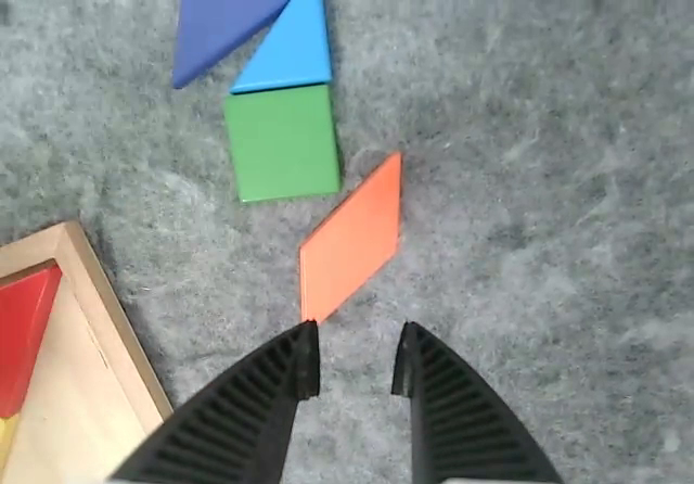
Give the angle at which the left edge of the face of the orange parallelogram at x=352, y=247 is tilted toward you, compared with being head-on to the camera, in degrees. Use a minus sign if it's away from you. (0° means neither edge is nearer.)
2

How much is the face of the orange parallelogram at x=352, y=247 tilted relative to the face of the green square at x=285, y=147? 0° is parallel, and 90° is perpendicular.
5 degrees

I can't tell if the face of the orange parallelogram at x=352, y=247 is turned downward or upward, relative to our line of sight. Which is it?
Down

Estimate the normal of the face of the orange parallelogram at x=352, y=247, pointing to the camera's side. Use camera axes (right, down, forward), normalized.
x=0.02, y=0.26, z=-0.97

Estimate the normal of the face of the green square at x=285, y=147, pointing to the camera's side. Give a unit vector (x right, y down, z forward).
x=-0.04, y=0.20, z=-0.98

